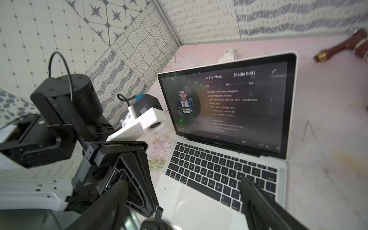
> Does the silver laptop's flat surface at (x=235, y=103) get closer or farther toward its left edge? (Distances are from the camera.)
Farther.
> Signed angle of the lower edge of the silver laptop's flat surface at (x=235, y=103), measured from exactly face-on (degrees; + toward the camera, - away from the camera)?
-29
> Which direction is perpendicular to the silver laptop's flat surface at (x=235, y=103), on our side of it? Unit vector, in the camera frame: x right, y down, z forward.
x=-0.54, y=0.53, z=-0.66
